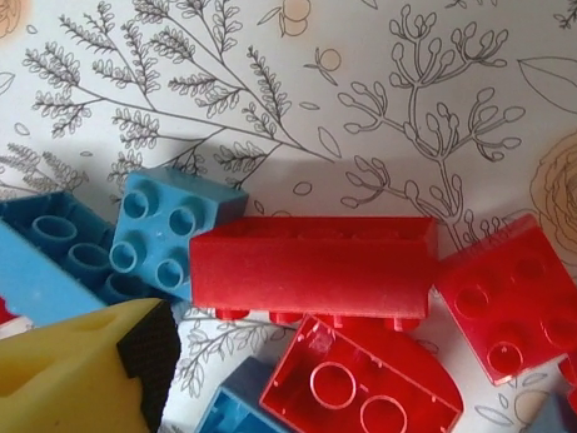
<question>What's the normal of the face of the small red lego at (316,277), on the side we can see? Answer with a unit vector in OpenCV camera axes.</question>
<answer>(-0.39, 0.19, -0.90)</answer>
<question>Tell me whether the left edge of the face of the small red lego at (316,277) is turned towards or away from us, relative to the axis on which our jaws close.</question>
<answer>Away</answer>
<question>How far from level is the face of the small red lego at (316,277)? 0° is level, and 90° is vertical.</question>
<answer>1 degree</answer>
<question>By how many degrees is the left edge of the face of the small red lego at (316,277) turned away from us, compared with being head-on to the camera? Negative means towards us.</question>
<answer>21</answer>
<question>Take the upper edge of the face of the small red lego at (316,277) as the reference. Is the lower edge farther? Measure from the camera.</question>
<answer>Yes</answer>
